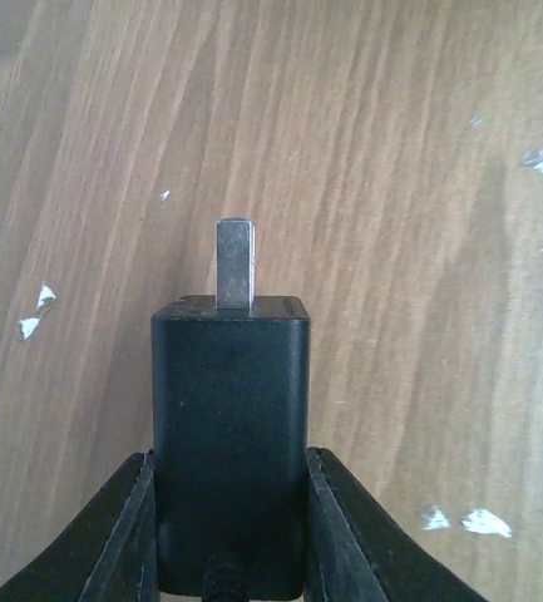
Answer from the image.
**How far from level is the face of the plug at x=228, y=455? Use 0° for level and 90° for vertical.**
13 degrees

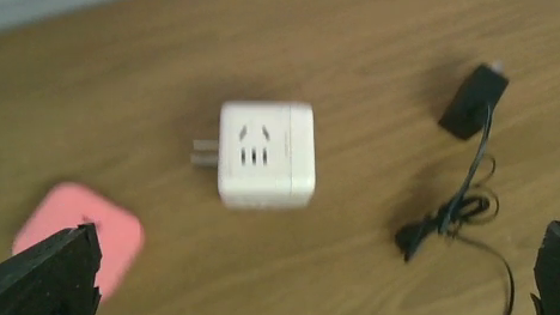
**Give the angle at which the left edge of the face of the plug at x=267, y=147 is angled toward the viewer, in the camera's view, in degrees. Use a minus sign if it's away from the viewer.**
2

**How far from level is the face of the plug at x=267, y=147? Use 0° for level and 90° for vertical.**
1 degree

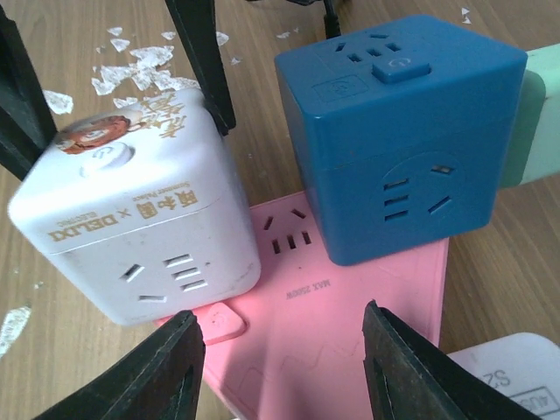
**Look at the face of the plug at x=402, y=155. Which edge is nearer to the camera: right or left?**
left

